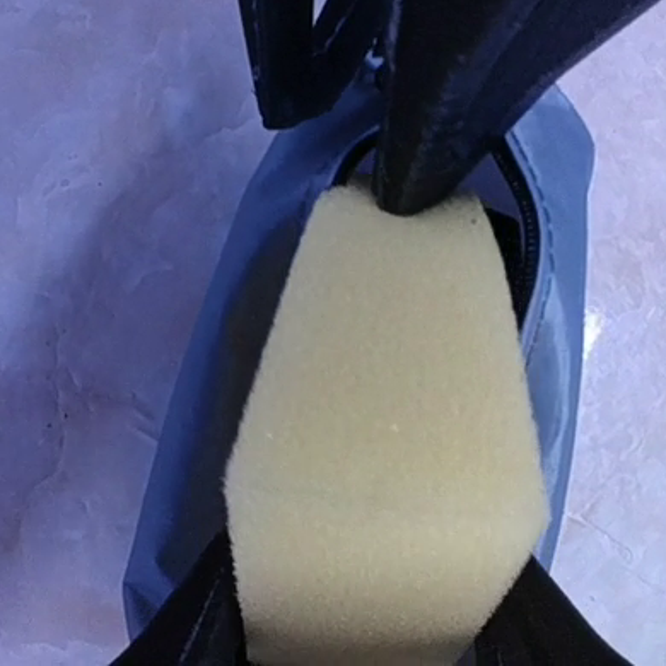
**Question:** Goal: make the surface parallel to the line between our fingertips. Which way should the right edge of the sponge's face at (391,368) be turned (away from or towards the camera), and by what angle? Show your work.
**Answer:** Normal (right, down, forward): [0.07, -0.73, -0.68]
Line between the fingertips: [1.00, -0.02, -0.05]
Result: Turn it towards the camera by 7°

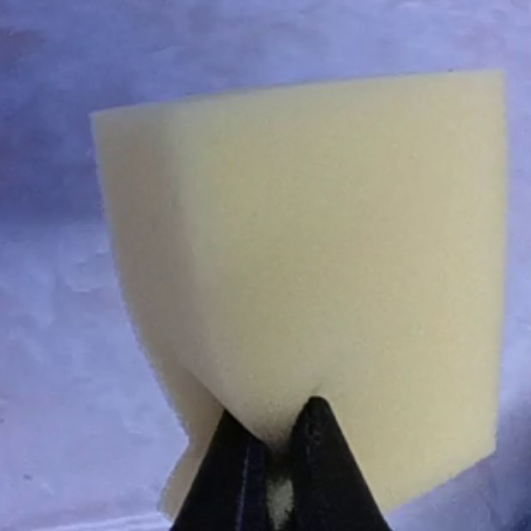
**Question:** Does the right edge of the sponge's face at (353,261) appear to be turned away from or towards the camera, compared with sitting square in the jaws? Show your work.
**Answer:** Normal (right, down, forward): [0.48, 0.22, -0.85]
Line between the fingertips: [1.00, -0.02, -0.02]
Result: Away from the camera

